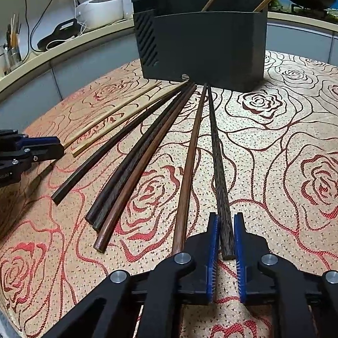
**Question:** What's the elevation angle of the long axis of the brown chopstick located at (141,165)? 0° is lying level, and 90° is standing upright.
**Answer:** 0°

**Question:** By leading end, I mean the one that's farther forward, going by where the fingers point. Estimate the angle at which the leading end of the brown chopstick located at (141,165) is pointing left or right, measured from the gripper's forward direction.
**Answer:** Right by 11°

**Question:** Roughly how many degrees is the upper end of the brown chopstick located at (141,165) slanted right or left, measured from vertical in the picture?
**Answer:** Right by 31°

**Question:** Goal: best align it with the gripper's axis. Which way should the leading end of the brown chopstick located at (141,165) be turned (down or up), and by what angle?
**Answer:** Turn it down by 31°

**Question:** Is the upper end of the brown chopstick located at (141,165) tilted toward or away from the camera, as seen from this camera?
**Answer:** Away

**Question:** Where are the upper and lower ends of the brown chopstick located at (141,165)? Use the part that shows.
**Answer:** (196,85) and (97,250)

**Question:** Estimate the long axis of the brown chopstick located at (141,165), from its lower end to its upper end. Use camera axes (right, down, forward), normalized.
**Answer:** (0.34, -0.70, 0.63)

